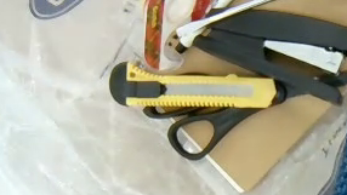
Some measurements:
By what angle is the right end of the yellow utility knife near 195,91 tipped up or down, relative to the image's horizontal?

3 deg down

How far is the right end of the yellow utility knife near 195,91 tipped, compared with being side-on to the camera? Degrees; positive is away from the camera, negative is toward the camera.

-19

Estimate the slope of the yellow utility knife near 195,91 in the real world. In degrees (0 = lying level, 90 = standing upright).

4 deg

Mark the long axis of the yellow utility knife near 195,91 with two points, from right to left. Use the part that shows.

283,96 and 109,88

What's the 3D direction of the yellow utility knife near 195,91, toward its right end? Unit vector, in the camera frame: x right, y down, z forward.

[0.93, 0.05, -0.36]

